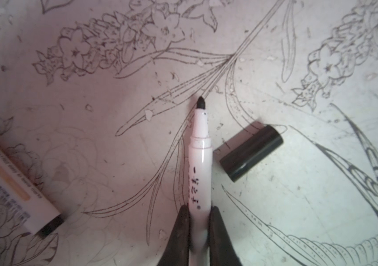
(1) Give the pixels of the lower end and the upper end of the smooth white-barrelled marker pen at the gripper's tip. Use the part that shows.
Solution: (199, 253) and (201, 96)
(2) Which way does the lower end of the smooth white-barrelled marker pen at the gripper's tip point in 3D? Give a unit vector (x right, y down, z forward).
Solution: x=0.00, y=1.00, z=0.05
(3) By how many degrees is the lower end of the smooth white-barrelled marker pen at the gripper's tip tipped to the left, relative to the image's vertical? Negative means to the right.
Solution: 1
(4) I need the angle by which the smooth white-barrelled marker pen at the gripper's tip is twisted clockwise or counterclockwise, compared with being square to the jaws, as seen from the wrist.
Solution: clockwise by 1°
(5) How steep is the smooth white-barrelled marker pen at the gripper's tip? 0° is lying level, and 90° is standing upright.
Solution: 5°
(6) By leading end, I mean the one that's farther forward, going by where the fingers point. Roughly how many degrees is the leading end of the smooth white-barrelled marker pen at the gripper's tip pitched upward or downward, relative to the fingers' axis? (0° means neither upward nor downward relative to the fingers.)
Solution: upward by 65°
